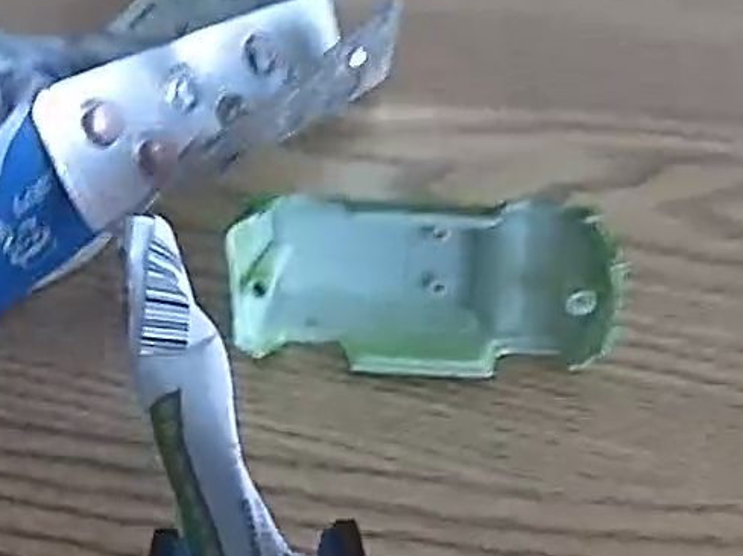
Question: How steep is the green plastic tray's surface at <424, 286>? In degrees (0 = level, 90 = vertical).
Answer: 61 degrees

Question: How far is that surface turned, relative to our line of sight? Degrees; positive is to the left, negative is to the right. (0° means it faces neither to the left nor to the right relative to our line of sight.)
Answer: 7

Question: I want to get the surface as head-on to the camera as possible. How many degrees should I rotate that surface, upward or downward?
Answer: Turn it upward by 18 degrees

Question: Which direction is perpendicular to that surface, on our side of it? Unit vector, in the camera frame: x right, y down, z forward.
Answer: x=-0.17, y=0.30, z=-0.94

